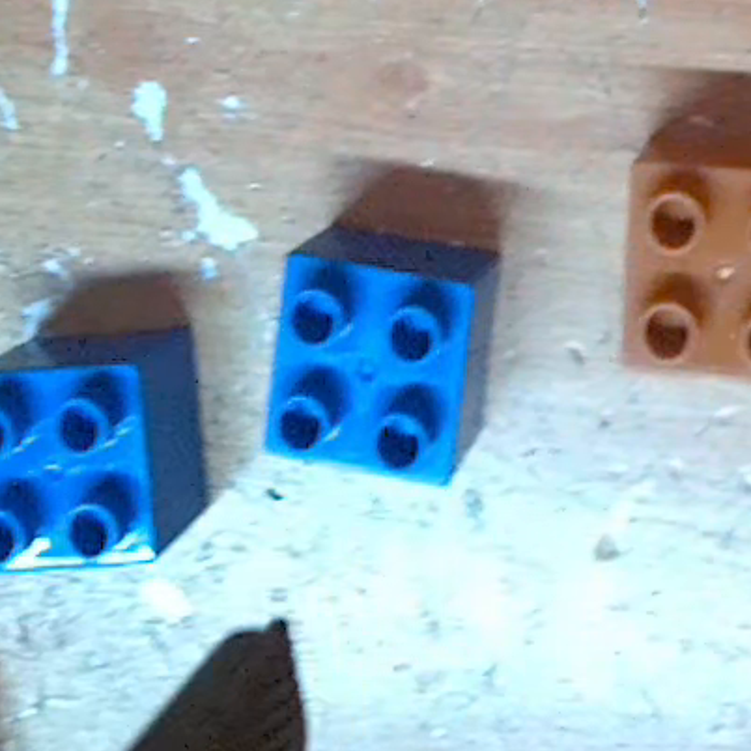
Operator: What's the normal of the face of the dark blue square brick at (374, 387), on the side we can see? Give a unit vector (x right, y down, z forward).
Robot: x=-0.29, y=0.29, z=-0.91
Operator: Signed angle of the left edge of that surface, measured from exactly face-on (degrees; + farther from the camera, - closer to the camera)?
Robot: 18
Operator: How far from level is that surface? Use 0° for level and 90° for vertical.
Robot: 2°
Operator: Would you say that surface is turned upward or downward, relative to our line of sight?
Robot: Down
